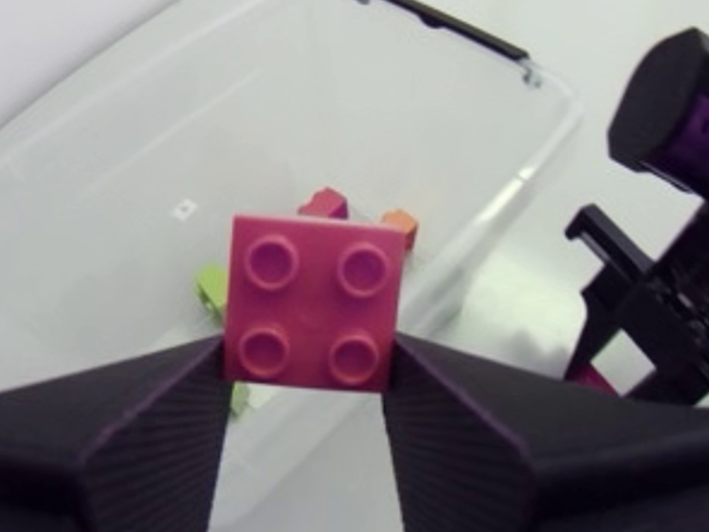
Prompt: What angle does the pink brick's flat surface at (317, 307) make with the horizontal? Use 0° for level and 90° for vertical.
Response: 37°

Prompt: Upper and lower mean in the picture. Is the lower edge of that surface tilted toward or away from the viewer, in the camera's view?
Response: away from the viewer

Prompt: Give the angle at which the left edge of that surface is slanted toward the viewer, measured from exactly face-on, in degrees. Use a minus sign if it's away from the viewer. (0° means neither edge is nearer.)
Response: 1

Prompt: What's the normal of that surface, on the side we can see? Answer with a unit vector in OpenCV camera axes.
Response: [0.08, 0.09, -0.99]

